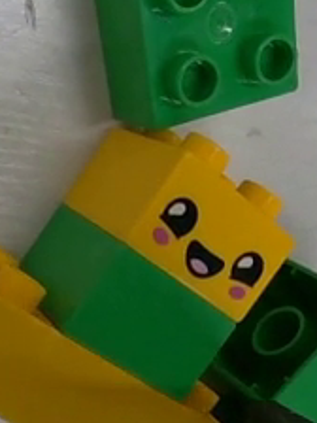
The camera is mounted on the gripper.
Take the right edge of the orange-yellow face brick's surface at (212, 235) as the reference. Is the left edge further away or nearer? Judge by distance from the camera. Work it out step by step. Normal (right, down, forward): x=0.45, y=0.22, z=-0.86
Result: Nearer.
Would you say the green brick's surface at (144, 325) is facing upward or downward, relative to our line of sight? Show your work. Normal (right, down, forward): x=0.44, y=0.24, z=-0.87
Result: Down.
